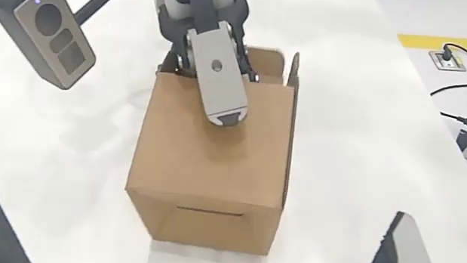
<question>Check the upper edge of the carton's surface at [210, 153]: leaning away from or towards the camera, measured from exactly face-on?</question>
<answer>Away.</answer>
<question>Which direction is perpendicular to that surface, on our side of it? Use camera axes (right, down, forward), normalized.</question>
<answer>x=0.03, y=-0.56, z=-0.83</answer>
